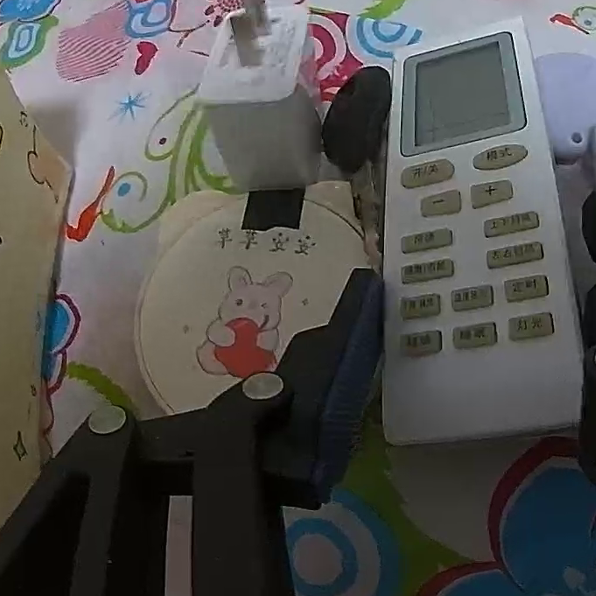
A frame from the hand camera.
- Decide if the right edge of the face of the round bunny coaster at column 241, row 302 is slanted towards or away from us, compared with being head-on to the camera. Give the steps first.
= Normal (right, down, forward): (-0.28, -0.41, -0.87)
Result: towards us
